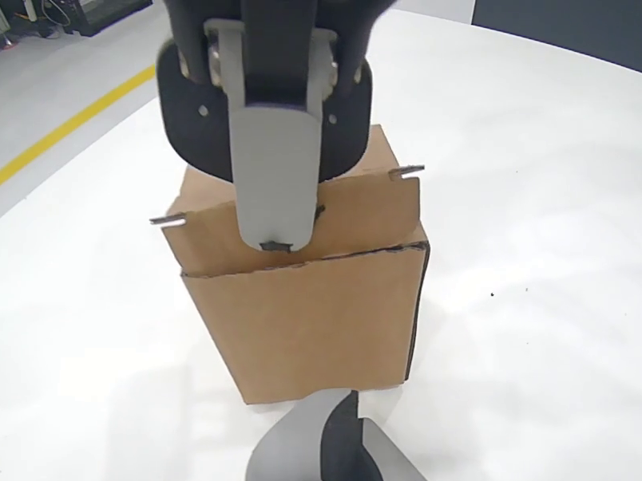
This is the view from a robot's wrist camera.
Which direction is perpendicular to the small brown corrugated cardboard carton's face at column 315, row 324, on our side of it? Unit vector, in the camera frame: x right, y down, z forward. [0.07, 0.48, -0.87]
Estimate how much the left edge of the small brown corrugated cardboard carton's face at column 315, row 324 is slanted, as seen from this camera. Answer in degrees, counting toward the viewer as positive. 5
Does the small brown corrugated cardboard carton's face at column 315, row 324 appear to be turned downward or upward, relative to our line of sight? Down.
